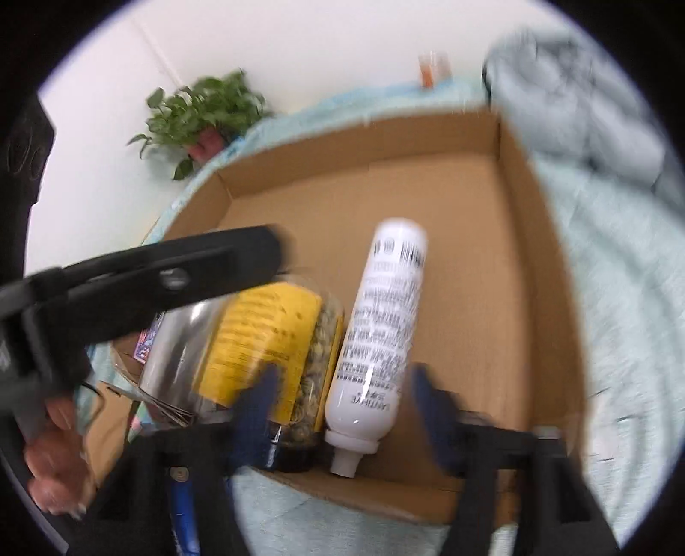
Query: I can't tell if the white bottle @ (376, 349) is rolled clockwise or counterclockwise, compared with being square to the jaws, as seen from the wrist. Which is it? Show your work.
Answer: Ends: upper (401, 218); lower (344, 477)
Axis, lower to upper (right, down, forward): (0.25, -0.84, 0.48)
Fingers: (0.01, -0.20, 0.98)
Result: Clockwise
